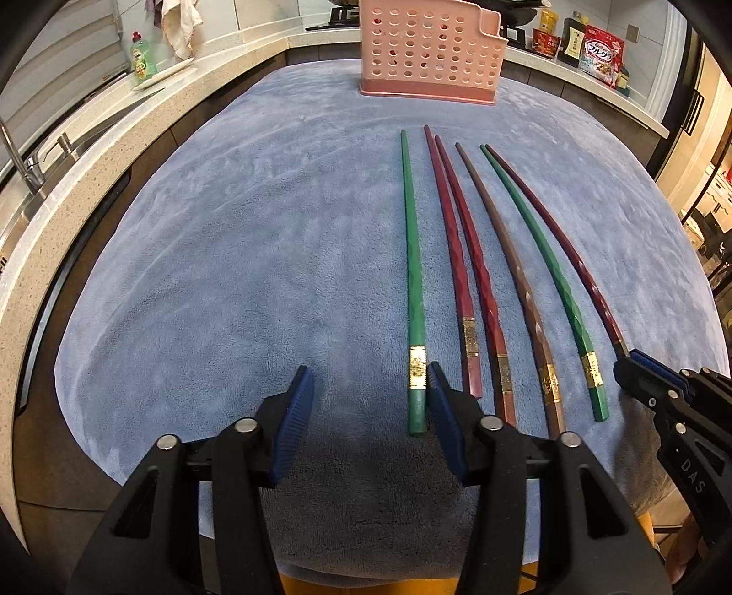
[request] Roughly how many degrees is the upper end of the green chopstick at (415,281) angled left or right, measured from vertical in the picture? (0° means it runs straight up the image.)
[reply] Left by 3 degrees.
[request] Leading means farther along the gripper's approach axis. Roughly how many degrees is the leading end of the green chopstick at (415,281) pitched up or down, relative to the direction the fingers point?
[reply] Up by 45 degrees.
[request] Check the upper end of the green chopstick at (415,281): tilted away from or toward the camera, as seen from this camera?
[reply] Away from the camera.
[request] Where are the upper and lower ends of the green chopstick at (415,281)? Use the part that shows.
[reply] (402,129) and (417,434)
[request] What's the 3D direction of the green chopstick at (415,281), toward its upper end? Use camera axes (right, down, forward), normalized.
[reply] (0.05, -0.86, 0.50)
